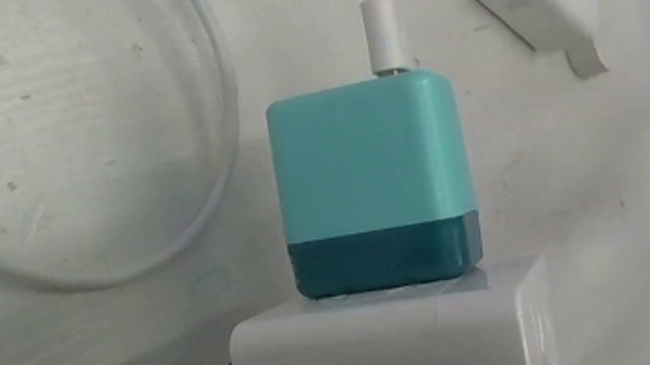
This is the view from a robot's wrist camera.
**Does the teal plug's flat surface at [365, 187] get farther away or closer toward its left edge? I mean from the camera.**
farther away

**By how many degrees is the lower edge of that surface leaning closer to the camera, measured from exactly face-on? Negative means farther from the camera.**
3

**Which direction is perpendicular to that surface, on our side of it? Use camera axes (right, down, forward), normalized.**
x=-0.32, y=-0.06, z=-0.95

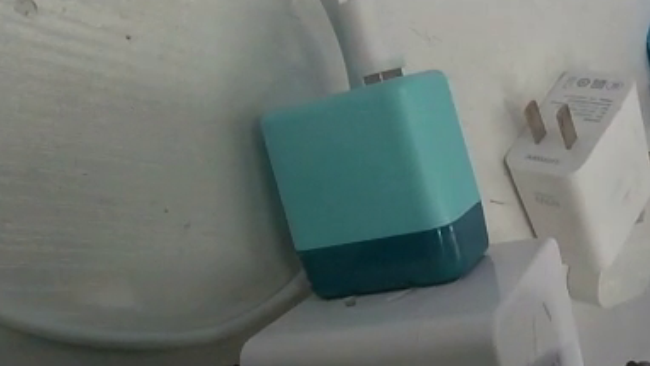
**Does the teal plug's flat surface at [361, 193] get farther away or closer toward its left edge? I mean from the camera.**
farther away

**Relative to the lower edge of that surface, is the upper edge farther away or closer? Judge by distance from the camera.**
closer

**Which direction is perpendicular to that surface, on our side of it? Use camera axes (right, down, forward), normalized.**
x=-0.46, y=0.16, z=-0.87

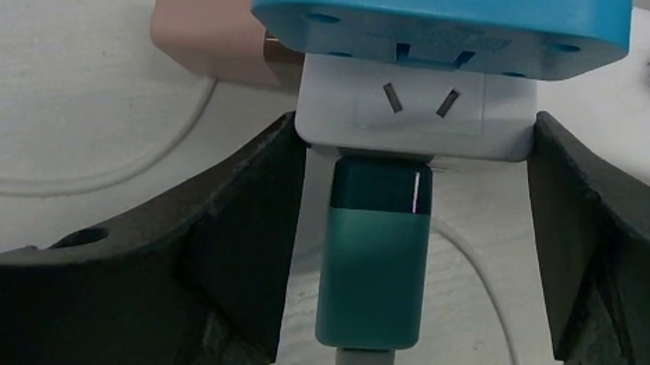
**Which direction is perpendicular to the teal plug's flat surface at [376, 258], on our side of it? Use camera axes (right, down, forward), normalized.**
x=0.02, y=0.05, z=-1.00

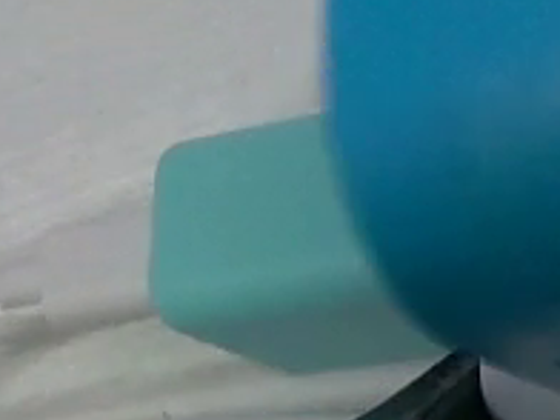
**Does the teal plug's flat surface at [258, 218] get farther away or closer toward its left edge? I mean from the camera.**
farther away

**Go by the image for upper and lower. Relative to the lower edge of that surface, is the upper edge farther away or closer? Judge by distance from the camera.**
farther away

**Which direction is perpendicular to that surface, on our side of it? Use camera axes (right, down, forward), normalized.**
x=-0.42, y=-0.28, z=-0.87

